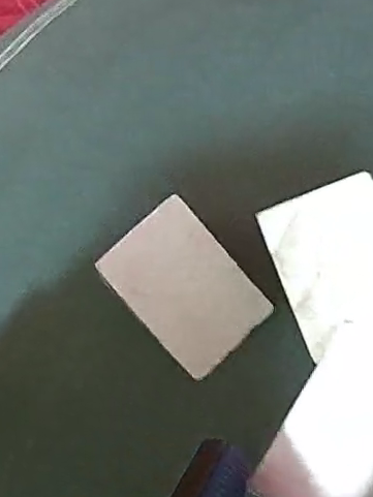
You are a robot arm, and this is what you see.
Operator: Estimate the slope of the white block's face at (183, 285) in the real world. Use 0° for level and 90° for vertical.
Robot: 45°
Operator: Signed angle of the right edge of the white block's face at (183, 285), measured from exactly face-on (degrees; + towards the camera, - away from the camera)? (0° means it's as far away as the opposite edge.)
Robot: -2
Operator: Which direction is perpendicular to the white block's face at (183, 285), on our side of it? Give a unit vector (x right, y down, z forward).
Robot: (0.04, -0.15, -0.99)
